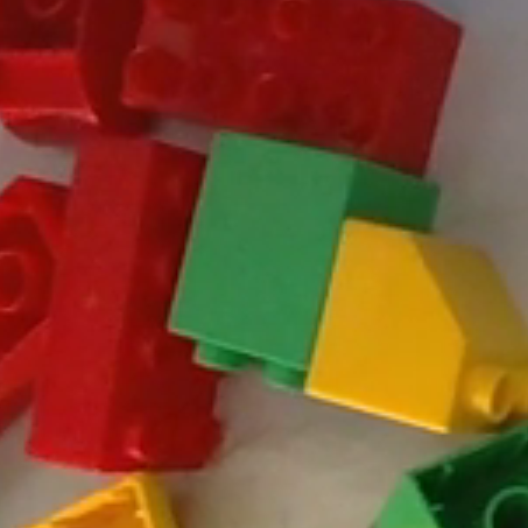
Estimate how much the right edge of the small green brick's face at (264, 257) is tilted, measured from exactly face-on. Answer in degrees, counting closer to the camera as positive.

35

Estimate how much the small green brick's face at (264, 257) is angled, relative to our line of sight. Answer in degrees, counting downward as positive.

-9

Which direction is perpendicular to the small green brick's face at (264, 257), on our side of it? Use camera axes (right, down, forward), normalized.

[-0.57, -0.12, -0.81]

